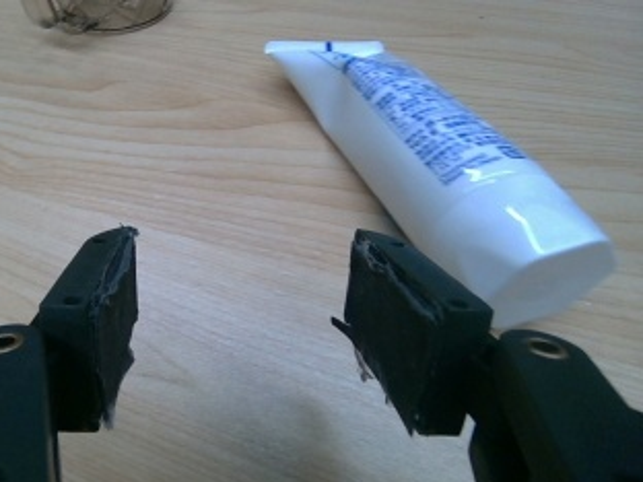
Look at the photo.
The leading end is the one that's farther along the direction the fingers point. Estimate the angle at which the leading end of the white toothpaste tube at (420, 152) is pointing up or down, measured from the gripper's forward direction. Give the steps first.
Ends: left (282, 26); right (579, 299)
Axis, right to left (right, down, forward): (-0.41, -0.67, 0.62)
Fingers: (-0.24, -0.30, 0.92)
Result: Up by 27°
